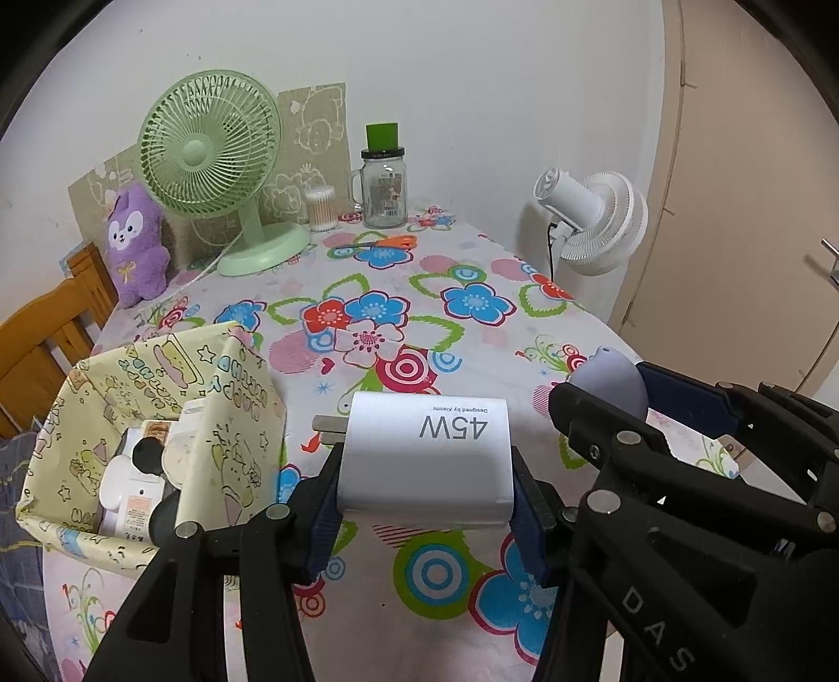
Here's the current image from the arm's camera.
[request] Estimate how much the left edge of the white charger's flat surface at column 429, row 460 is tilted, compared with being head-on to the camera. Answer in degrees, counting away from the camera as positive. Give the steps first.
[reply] Normal (right, down, forward): x=0.00, y=-0.68, z=-0.74
Result: -2
